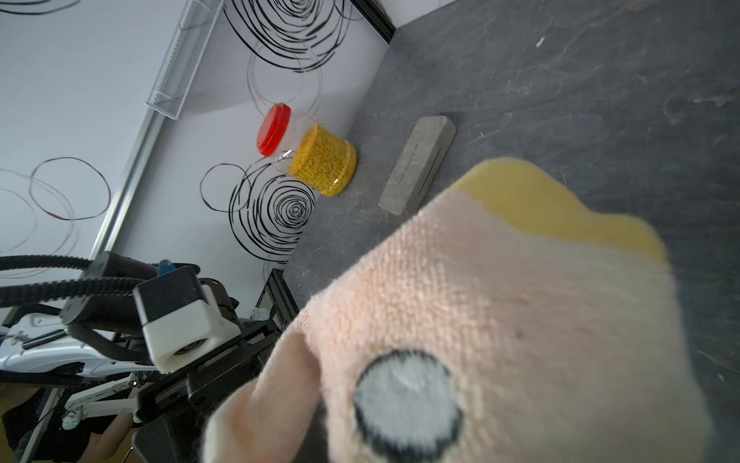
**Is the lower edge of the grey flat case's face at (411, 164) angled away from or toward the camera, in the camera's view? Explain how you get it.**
Normal (right, down, forward): (-0.71, -0.31, -0.64)
Result: Toward

